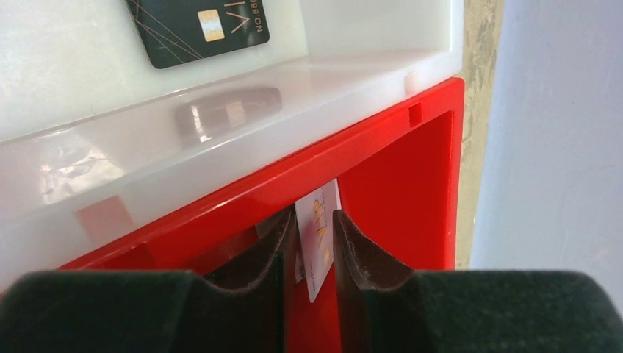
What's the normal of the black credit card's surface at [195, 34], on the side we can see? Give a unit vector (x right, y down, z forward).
x=0.64, y=0.26, z=-0.72

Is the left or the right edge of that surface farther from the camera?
Right.

